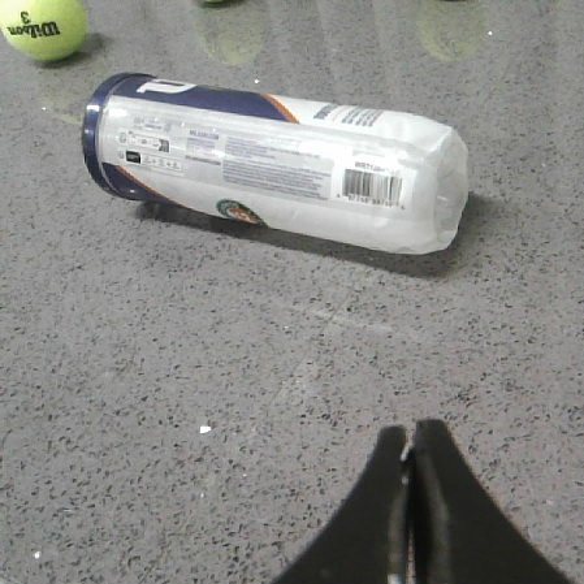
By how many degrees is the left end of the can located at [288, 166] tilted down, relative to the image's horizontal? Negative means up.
-12

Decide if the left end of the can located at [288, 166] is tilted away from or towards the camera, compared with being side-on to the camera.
away from the camera

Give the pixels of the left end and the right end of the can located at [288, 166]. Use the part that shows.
[83, 123] and [466, 202]

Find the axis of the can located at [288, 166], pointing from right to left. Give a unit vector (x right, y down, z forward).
[-0.84, -0.24, 0.49]

